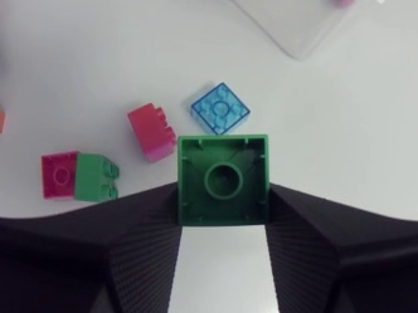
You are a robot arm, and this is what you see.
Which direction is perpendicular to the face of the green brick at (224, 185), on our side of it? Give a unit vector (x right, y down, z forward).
x=-0.03, y=-0.15, z=-0.99
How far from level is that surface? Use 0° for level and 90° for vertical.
6°.
